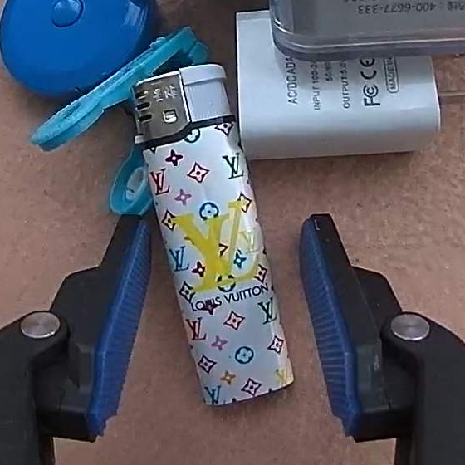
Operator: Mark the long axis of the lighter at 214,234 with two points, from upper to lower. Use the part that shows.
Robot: 177,68 and 254,398
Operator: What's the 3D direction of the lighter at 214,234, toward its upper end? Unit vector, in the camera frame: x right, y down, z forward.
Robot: [-0.22, -0.97, -0.10]
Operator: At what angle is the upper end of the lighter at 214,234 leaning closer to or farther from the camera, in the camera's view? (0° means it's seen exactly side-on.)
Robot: Closer by 6 degrees.
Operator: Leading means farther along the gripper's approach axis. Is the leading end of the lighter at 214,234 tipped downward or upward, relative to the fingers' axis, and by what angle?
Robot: Up by 66 degrees.
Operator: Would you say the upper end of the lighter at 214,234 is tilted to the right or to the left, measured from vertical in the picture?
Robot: Left.
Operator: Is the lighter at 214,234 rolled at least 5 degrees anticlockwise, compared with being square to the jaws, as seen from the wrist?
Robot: Yes.
